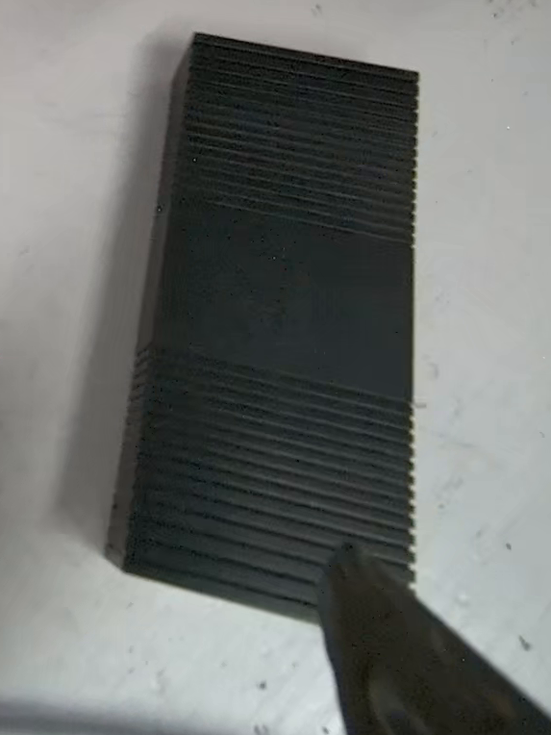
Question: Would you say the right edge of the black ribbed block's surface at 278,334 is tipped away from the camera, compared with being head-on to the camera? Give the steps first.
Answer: Normal (right, down, forward): x=0.33, y=-0.13, z=-0.93
Result: Yes

